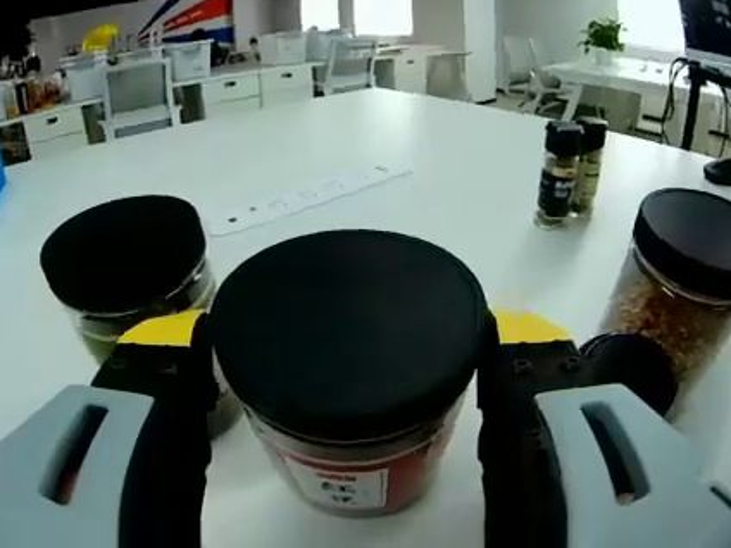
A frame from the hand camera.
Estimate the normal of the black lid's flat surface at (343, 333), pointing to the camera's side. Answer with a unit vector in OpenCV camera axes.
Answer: x=-0.02, y=-0.75, z=-0.66
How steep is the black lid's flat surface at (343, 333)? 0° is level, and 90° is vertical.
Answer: 3°
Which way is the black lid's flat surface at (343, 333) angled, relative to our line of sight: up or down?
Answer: up
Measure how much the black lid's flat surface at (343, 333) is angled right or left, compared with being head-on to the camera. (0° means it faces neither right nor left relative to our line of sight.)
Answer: left by 4°
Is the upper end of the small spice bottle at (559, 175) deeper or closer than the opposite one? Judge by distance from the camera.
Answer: closer
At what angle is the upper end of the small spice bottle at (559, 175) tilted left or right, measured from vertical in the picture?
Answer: right by 9°
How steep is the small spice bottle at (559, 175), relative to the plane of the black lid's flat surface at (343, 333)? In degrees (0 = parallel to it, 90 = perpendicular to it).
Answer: 87°
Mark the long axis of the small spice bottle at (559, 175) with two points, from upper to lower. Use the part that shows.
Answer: (566, 122) and (549, 227)
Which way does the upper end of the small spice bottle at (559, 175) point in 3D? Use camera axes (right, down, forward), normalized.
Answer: x=-0.02, y=-0.79, z=-0.61
